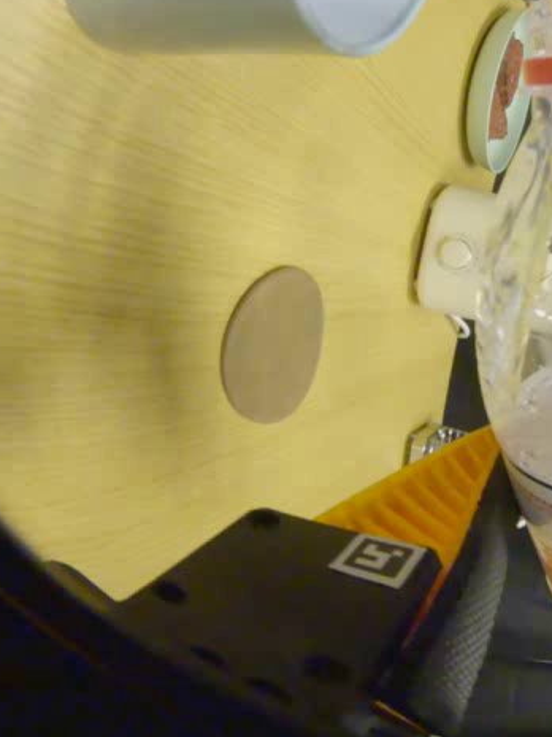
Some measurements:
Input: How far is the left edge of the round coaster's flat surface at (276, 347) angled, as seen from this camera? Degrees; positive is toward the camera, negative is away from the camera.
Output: 52
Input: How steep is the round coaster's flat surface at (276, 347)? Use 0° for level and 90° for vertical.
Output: 0°
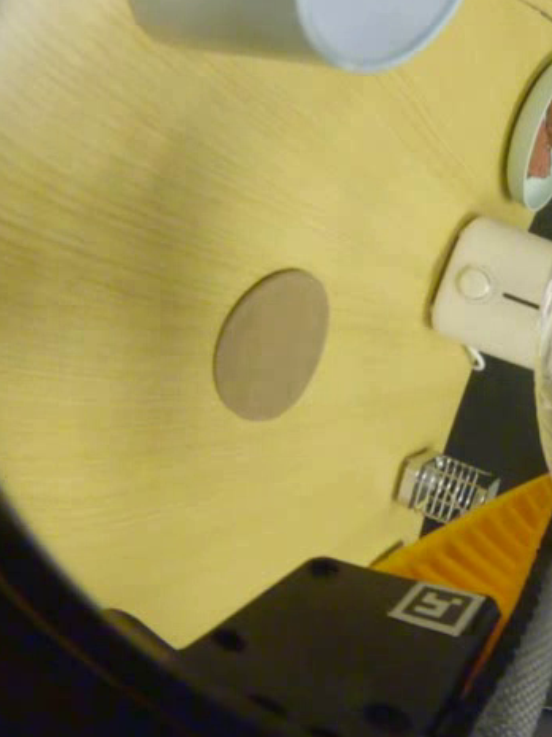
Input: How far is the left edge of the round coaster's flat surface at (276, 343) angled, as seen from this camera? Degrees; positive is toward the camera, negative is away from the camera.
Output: 48
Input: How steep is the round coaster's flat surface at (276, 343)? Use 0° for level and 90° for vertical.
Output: 1°
